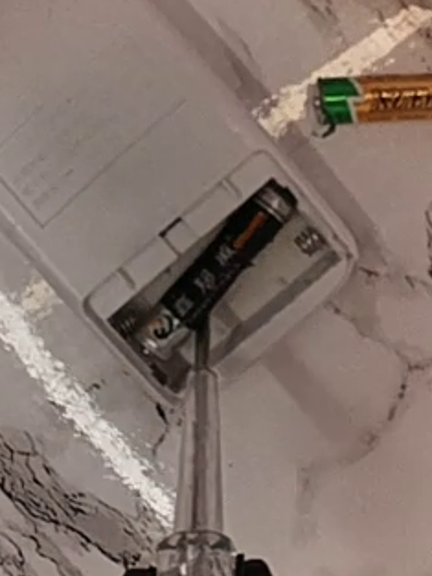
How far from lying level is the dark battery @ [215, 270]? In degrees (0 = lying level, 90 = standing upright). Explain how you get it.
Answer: Ends: lower [144, 352]; upper [285, 187]
Axis, upper to lower (right, down, forward): [-0.65, 0.75, 0.11]
Up: [0.03, 0.20, -0.98]
Result: 1 degree
